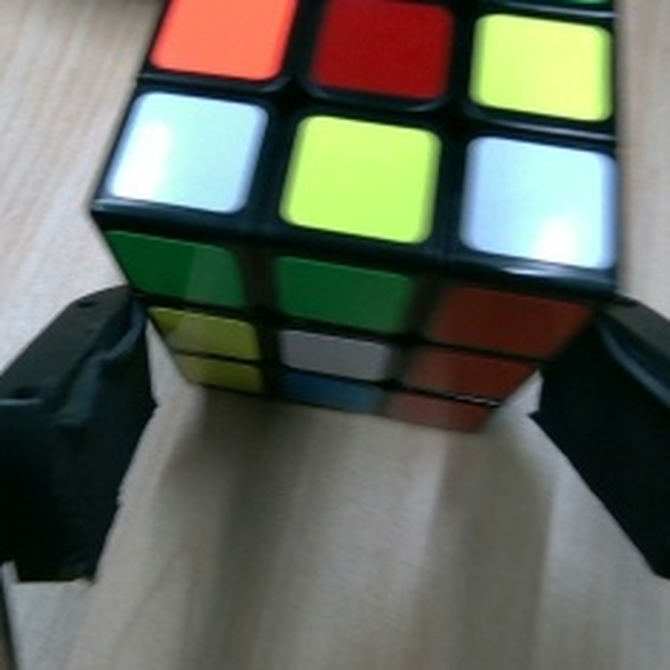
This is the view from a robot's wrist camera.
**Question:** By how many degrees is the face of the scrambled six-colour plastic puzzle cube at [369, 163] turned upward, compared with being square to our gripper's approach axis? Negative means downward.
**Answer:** 36

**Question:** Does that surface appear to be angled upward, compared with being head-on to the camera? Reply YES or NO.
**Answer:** YES

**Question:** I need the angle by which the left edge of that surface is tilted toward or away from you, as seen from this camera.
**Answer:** 5 degrees toward

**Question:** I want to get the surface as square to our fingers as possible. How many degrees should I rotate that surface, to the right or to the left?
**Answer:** turn it 1 degree right

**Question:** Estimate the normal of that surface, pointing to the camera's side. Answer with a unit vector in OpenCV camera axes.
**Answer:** x=0.03, y=-0.32, z=-0.95

